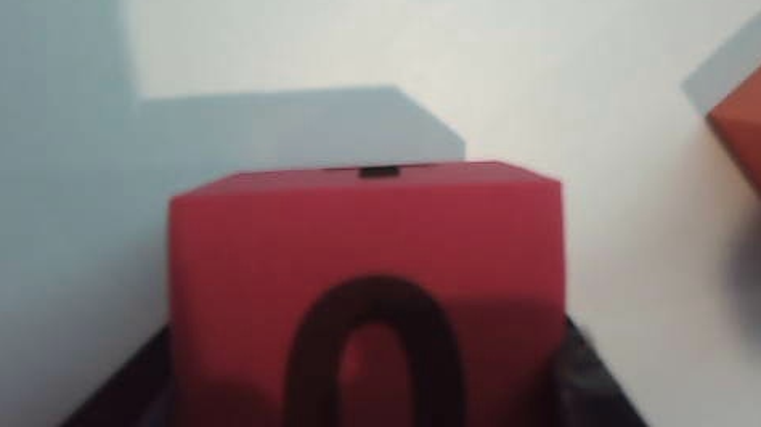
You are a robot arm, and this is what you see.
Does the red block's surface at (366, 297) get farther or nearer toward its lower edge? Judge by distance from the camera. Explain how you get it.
Normal (right, down, forward): (0.02, 0.15, -0.99)
Result: Farther
